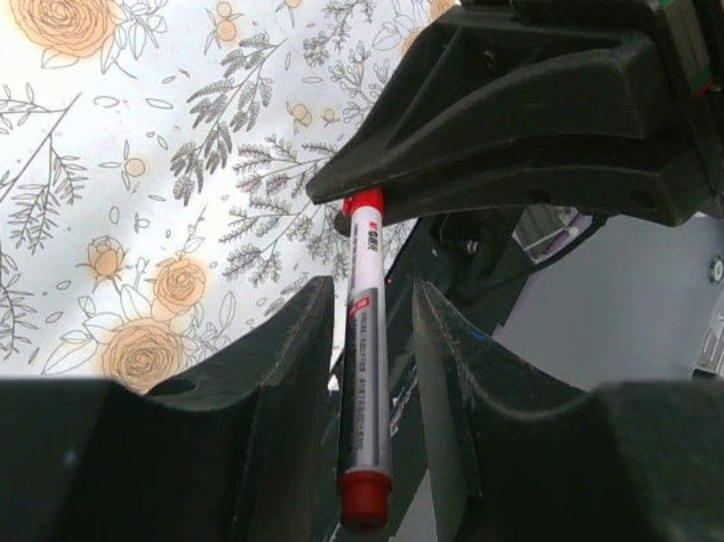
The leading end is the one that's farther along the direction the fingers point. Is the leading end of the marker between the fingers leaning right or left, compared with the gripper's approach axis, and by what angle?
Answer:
Left by 1 deg.
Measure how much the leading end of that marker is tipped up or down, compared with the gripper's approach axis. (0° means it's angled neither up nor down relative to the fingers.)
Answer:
Down by 15 deg.
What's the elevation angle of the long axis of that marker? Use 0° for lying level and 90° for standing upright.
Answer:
44 deg.
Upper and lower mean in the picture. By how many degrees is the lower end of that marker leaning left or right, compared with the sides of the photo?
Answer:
Left by 1 deg.
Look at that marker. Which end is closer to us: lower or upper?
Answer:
The lower end.
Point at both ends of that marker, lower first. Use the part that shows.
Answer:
(364,532) and (369,189)
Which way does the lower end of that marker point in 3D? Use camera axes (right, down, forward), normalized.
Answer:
x=-0.02, y=0.65, z=-0.76
